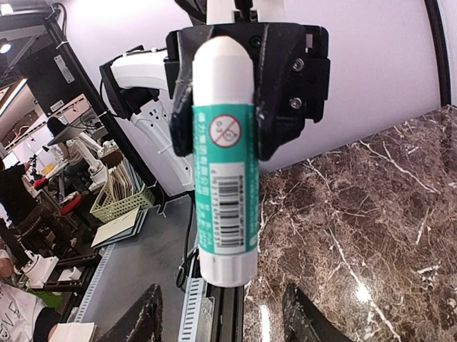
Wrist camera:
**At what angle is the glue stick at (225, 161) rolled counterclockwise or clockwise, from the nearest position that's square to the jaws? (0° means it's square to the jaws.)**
CCW by 1 degree.

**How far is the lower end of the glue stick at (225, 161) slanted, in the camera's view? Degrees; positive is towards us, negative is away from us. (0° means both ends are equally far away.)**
-14

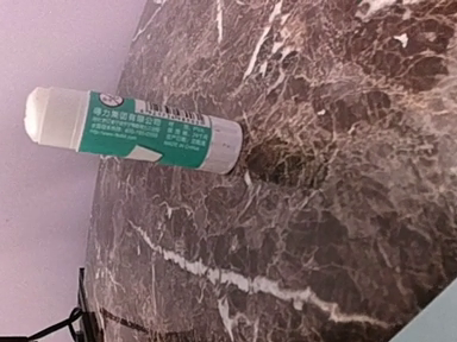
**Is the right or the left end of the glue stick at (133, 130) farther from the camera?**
Right.

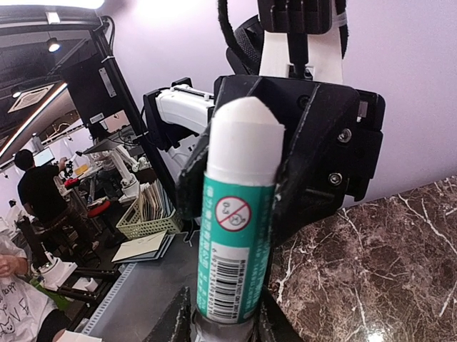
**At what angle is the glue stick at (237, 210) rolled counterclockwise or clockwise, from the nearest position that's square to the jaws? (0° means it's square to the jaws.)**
CW by 5 degrees.

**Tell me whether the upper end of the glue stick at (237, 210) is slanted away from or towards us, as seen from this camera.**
Towards.

